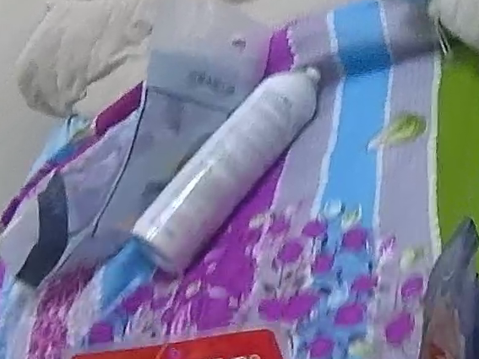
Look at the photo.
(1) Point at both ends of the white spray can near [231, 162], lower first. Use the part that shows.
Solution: [151, 259] and [316, 70]
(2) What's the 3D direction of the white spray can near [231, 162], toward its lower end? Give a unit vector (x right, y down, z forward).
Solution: x=-0.60, y=0.71, z=-0.37
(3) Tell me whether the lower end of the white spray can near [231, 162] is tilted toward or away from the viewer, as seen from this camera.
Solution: toward the viewer
